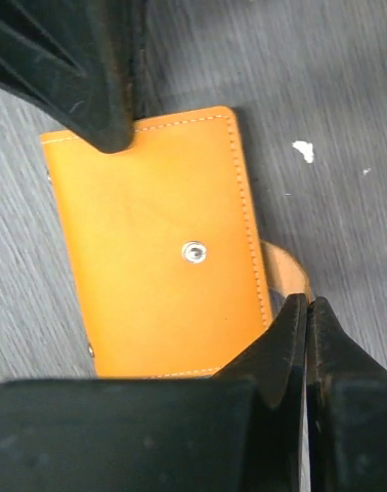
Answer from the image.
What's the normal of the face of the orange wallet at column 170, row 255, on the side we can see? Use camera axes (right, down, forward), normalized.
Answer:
[-0.20, 0.22, -0.96]
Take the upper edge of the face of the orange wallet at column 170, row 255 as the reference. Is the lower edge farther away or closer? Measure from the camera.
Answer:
Farther away
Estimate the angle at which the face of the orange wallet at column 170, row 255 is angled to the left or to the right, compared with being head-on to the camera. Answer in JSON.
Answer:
{"direction": "left", "degrees": 14}
